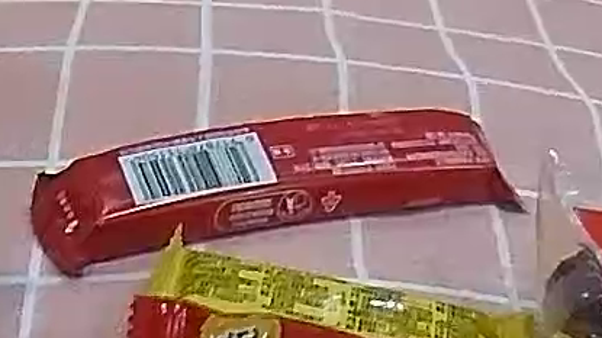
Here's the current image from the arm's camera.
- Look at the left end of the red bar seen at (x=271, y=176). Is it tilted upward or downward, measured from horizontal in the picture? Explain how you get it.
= Ends: left (x=30, y=222); right (x=515, y=151)
Result: Downward
